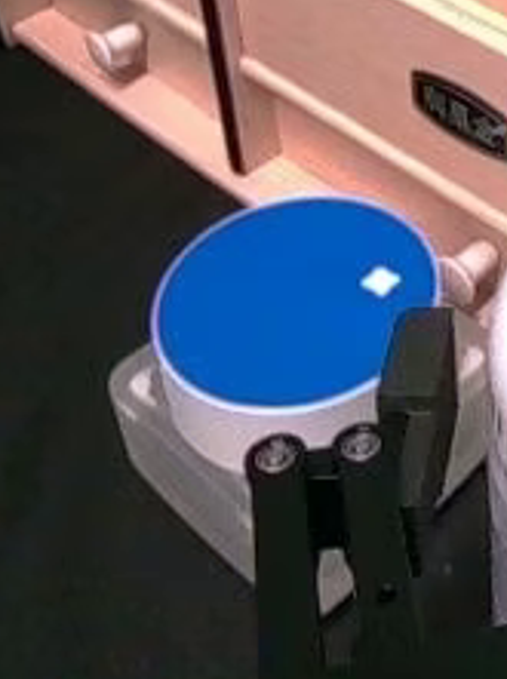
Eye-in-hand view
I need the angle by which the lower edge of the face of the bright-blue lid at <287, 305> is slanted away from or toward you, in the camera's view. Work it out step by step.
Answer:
Normal (right, down, forward): x=-0.16, y=-0.64, z=-0.75
Result: 42 deg toward
